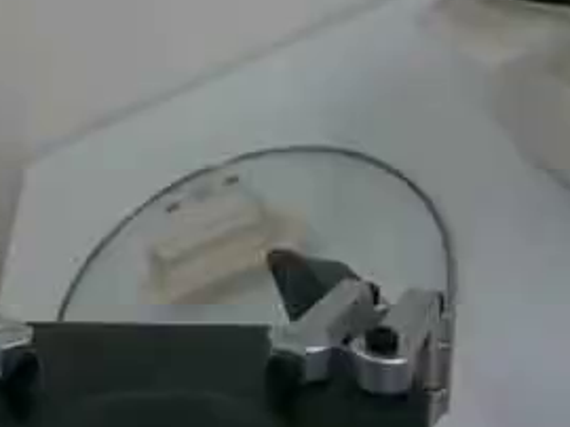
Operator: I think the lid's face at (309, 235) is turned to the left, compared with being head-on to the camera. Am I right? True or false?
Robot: True
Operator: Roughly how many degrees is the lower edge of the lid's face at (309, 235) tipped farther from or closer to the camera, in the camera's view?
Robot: 47° closer to the camera
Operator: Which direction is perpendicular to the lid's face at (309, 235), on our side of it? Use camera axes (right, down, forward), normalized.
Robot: [-0.30, -0.71, -0.63]
